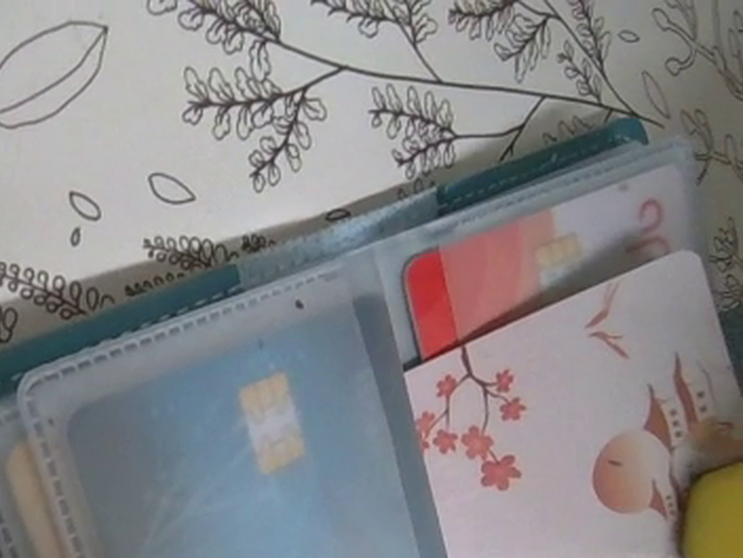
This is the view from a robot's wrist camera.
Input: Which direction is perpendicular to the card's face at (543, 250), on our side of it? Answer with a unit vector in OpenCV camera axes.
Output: x=0.57, y=-0.19, z=-0.80
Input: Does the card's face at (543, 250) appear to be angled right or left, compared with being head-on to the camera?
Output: Right.
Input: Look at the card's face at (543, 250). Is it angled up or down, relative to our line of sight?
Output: Up.
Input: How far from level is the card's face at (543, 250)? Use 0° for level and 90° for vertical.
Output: 13 deg.
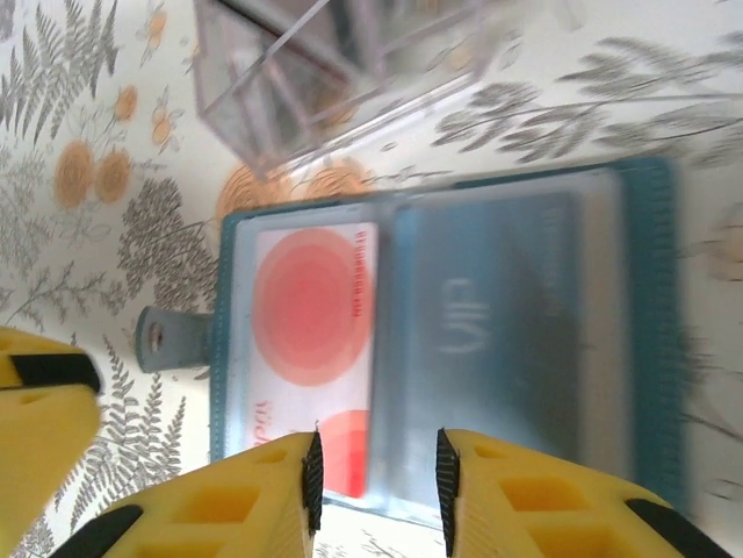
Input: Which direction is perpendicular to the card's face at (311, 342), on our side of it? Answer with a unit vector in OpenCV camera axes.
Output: x=-0.54, y=-0.08, z=-0.84
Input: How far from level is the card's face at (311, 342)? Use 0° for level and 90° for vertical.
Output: 3 deg.
